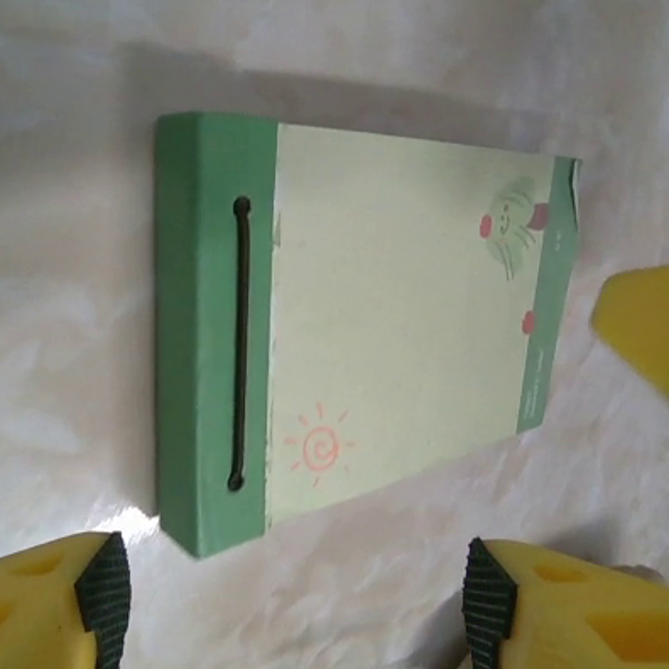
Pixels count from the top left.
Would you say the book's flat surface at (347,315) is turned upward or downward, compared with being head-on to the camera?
down
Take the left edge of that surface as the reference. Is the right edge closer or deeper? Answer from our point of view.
deeper
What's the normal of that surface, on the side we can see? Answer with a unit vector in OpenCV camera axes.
x=0.69, y=0.19, z=-0.70
